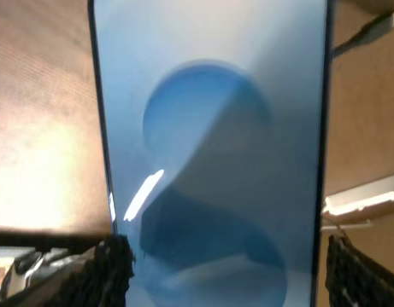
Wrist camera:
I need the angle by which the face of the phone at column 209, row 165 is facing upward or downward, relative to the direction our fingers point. up by 2 degrees
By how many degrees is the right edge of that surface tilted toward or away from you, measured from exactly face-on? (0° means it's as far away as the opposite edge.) toward by 8 degrees
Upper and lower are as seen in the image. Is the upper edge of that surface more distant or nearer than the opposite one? nearer
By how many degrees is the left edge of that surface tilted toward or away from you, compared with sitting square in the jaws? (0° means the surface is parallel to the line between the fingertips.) away by 2 degrees
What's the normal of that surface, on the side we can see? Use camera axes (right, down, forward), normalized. (-0.16, 0.41, -0.90)
